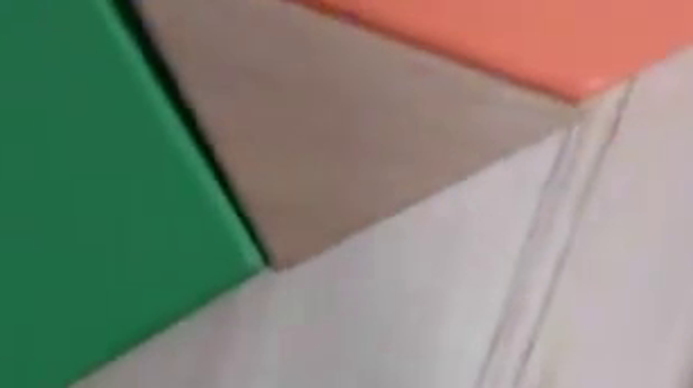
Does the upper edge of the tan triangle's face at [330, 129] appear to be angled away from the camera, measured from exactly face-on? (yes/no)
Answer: no
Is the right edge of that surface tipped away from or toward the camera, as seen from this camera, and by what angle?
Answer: 4° toward
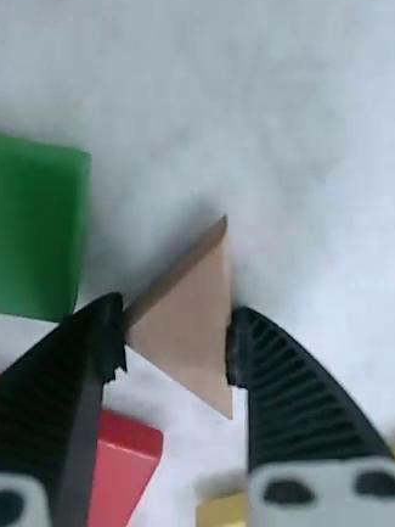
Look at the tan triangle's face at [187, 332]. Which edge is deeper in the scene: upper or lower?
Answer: lower
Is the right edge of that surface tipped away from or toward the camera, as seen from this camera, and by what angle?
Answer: 5° toward
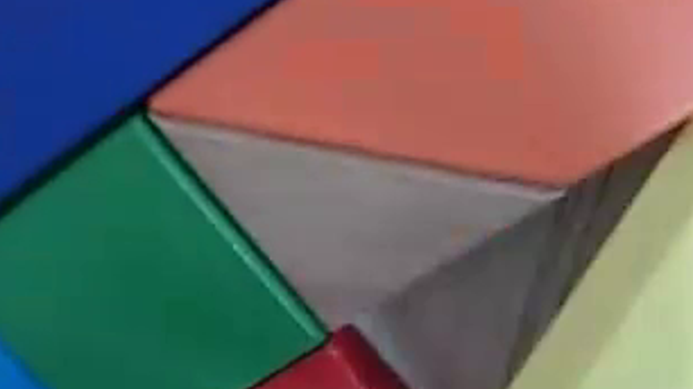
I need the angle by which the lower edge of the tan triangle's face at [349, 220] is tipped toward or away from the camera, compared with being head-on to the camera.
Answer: 30° away
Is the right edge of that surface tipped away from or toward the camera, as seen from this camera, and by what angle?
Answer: 7° toward
